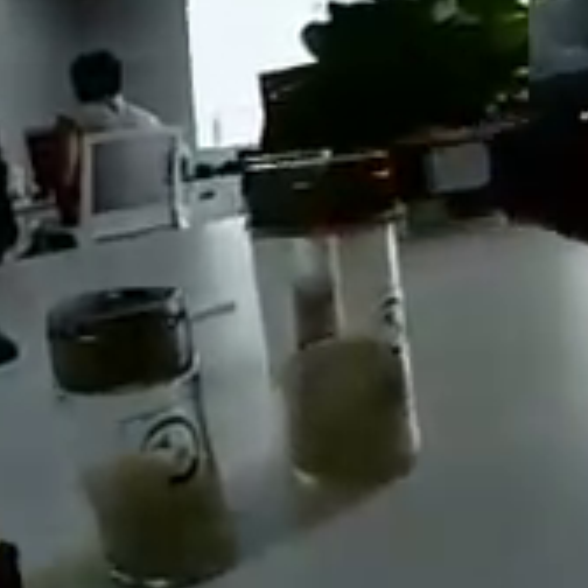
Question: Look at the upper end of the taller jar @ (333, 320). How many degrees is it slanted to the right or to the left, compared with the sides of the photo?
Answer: 7 deg left.

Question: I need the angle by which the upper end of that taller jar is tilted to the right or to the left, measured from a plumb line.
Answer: 1 deg left.

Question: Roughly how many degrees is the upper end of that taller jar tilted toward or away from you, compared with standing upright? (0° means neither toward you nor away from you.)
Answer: 0 deg.

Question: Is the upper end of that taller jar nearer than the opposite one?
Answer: Yes.

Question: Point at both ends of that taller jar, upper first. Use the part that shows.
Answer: (314, 152) and (357, 487)

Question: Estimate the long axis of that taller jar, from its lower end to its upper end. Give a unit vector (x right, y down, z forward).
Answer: (-0.13, -0.97, -0.20)

